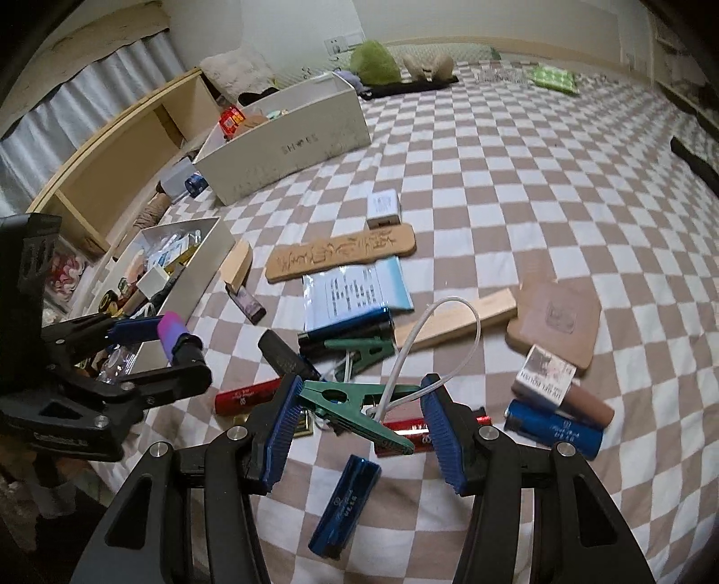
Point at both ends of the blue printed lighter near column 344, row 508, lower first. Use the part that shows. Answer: column 320, row 556 and column 366, row 459
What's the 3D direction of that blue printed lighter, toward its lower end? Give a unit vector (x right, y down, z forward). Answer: x=-0.38, y=0.77, z=-0.51
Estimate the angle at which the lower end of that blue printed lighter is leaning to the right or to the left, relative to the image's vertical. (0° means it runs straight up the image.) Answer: 25 degrees to the left.
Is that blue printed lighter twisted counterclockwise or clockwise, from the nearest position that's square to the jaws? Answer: Clockwise.
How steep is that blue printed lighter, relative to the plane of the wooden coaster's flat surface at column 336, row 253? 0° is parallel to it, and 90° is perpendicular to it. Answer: 5 degrees.
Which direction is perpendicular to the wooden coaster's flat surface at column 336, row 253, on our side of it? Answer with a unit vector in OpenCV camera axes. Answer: x=-0.29, y=-0.56, z=-0.78
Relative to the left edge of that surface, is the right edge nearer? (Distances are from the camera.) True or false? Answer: True.
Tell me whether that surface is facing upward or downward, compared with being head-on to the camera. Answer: Upward.
